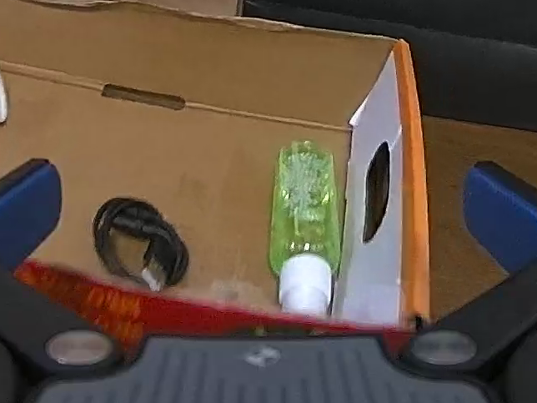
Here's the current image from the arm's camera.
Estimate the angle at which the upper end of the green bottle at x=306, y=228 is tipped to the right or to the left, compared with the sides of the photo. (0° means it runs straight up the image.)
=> Right by 2°.
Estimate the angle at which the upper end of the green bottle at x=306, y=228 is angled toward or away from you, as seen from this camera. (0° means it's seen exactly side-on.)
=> Away by 45°.
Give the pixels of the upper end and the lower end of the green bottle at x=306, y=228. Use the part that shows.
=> x=308, y=140 and x=303, y=315
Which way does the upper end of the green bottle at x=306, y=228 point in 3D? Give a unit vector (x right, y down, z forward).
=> [0.07, -0.69, 0.72]
